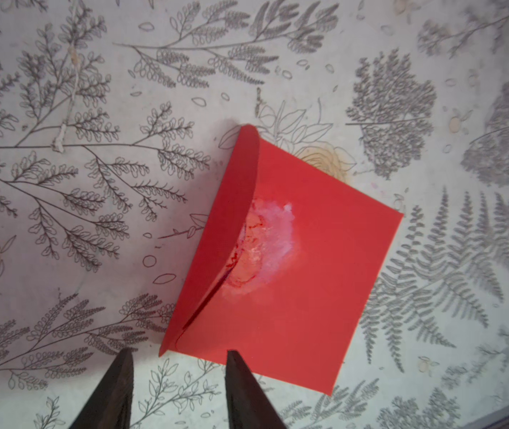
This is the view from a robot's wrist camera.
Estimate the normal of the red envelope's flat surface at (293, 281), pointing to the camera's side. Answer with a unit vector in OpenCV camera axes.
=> x=0.46, y=0.09, z=-0.88
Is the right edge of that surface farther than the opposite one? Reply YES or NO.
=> YES
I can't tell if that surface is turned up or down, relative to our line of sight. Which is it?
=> down
